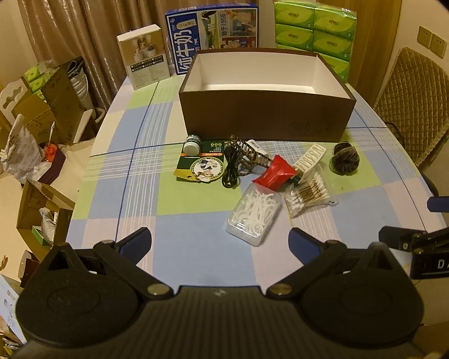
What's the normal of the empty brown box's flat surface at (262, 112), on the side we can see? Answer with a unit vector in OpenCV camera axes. (-0.05, 0.81, -0.58)
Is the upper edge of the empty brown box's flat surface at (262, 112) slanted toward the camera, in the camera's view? Yes.
